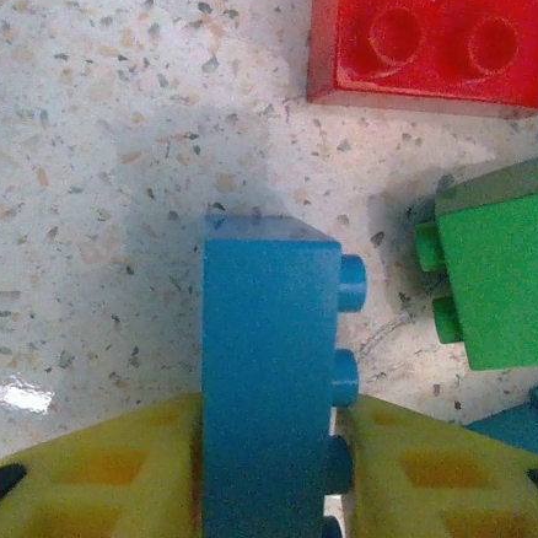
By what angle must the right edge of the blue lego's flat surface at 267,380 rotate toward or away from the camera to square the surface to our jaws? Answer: turn it toward the camera by 7 degrees
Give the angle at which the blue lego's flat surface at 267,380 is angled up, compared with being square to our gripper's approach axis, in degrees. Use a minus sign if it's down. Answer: 14
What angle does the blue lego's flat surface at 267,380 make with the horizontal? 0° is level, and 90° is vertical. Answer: 5 degrees
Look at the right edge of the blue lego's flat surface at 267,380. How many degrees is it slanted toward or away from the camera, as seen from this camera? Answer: away from the camera by 7 degrees
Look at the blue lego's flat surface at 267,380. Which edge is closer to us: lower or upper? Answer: the upper edge
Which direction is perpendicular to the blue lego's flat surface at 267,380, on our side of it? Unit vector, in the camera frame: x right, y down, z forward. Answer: (0.10, 0.28, -0.95)
